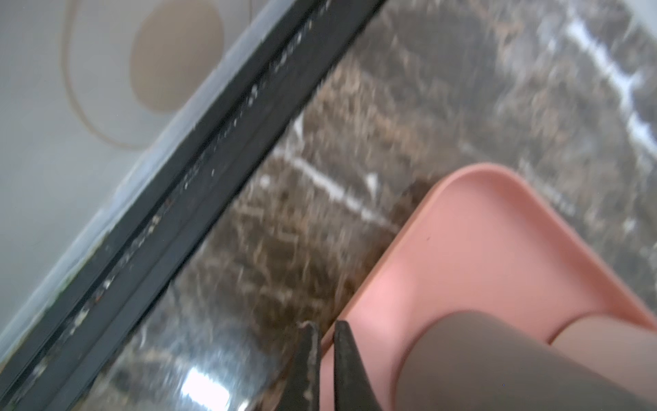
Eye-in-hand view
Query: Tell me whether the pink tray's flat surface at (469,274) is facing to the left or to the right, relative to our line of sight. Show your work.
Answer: Normal (right, down, forward): [0.18, -0.02, -0.98]
Result: to the right
